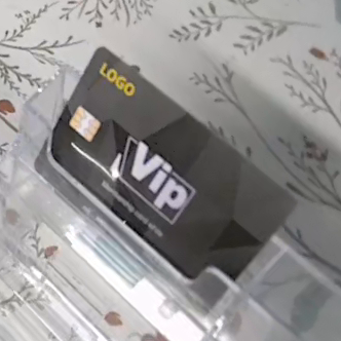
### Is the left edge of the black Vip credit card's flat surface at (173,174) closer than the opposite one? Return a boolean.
false

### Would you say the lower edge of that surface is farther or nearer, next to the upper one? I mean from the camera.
farther

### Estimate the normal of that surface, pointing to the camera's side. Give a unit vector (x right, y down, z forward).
[-0.39, 0.16, -0.91]

